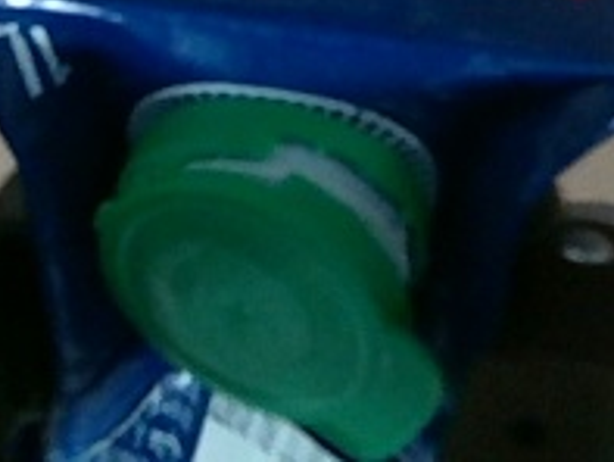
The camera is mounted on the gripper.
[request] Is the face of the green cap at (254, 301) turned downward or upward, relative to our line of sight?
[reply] down
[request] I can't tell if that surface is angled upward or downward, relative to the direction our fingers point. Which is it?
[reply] down
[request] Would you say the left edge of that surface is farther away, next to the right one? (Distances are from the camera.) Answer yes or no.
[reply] yes
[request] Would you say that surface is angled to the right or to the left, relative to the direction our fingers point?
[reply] left
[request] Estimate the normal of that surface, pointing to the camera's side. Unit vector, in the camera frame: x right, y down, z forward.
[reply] [-0.28, 0.67, -0.69]
